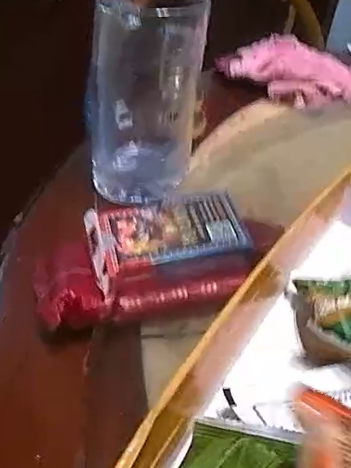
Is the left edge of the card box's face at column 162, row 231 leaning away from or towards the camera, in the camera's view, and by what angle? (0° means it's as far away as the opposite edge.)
7 degrees away from the camera

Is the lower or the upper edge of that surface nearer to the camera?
the lower edge

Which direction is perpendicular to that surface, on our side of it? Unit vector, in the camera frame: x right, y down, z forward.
(-0.06, -0.80, -0.60)

